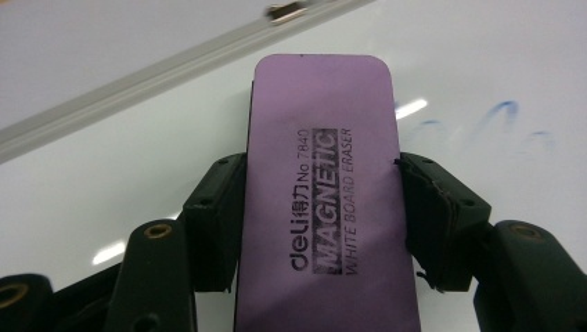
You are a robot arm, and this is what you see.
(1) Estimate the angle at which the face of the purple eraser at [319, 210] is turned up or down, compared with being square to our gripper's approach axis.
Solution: Up by 39 degrees.
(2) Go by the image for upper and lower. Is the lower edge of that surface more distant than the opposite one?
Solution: No.
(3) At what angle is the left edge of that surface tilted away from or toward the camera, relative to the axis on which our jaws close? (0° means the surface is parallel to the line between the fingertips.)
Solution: 0 degrees.
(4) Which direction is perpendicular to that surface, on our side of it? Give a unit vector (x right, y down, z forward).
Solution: (0.00, -0.37, -0.93)
